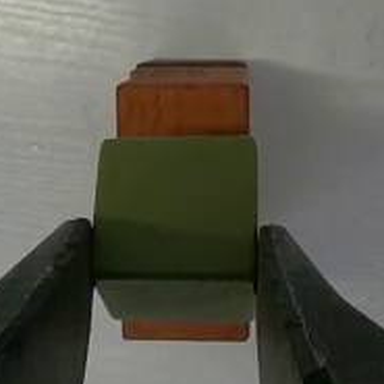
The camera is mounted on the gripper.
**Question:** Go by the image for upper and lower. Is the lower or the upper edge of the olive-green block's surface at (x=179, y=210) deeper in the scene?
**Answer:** the upper edge

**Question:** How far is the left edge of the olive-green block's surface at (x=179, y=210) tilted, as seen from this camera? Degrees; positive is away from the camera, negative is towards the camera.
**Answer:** 0

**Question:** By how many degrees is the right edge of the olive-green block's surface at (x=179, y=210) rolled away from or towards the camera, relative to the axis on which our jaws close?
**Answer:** 2 degrees away from the camera

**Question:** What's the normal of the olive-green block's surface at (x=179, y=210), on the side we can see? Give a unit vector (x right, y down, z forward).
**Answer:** (0.01, -0.35, -0.94)

